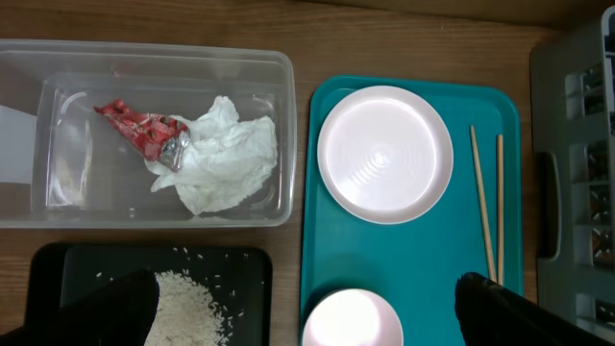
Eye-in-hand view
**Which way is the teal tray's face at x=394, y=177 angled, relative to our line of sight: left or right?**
right

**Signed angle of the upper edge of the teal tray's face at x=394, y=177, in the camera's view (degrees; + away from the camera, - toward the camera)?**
4

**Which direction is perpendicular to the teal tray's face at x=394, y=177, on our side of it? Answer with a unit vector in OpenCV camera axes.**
(0.10, -0.08, -0.99)

